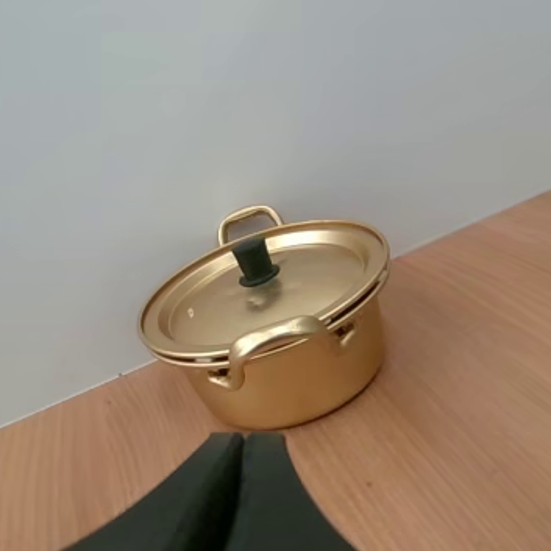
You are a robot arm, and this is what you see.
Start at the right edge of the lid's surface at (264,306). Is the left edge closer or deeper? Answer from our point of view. Deeper
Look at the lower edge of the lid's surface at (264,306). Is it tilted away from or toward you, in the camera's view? Toward
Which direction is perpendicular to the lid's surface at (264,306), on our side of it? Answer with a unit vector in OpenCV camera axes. x=-0.32, y=-0.87, z=-0.38
